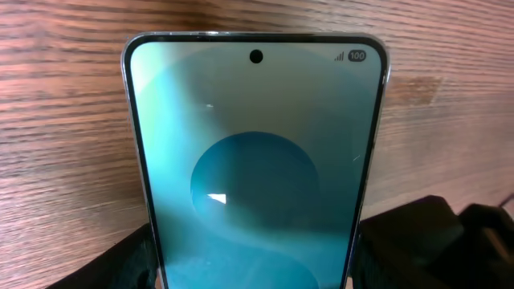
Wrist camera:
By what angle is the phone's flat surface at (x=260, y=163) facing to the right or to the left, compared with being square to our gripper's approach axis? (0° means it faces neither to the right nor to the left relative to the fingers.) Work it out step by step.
Normal (right, down, forward): [0.06, 0.38, -0.92]
Fingers: [0.00, -0.44, 0.90]
Result: 3 degrees right
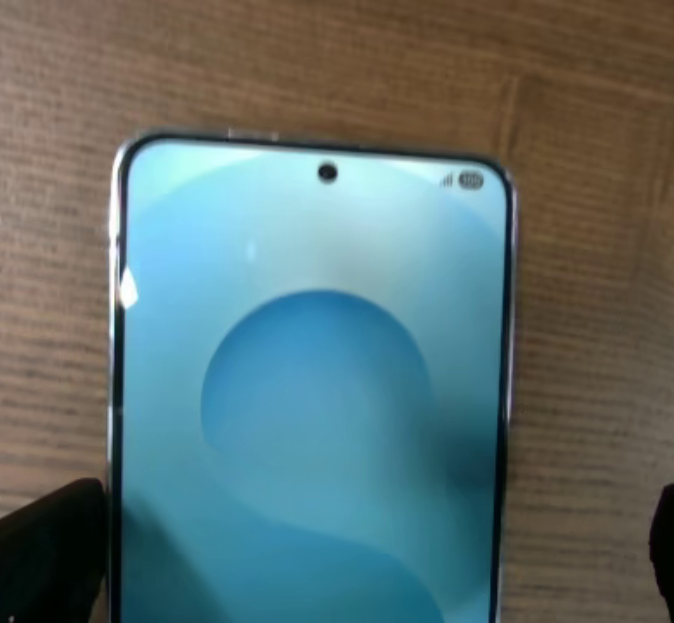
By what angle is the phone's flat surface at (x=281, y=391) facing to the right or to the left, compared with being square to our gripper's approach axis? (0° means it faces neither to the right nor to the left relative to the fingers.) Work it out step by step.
Normal (right, down, forward): [0.09, 0.08, -0.99]
Fingers: [0.09, -0.44, 0.90]
Result: 11 degrees right
